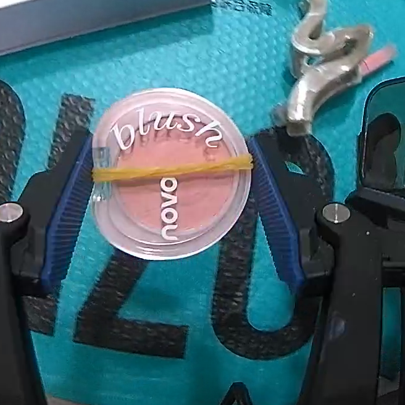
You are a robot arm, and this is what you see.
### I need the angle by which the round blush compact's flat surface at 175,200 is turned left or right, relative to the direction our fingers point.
0 degrees

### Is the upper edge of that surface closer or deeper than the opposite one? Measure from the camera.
closer

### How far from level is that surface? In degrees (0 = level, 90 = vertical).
11 degrees

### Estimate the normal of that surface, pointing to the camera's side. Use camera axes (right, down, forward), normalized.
[0.11, 0.16, -0.98]

